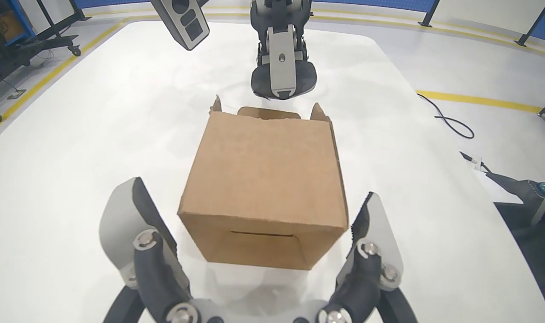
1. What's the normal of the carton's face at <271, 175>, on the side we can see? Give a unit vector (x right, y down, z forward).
(0.07, -0.70, -0.71)
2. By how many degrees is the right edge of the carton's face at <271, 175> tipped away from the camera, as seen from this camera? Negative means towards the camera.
5
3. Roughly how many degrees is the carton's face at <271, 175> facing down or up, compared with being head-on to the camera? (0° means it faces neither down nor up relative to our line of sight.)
41 degrees up.
